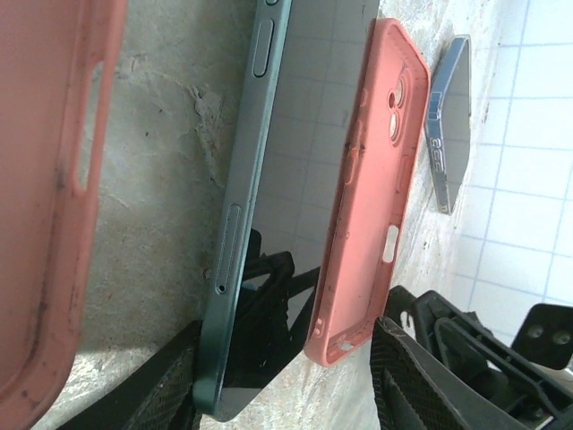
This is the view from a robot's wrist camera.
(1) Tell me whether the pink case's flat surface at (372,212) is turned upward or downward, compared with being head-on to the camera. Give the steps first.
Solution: Normal (right, down, forward): x=0.82, y=0.18, z=-0.55
Result: Down
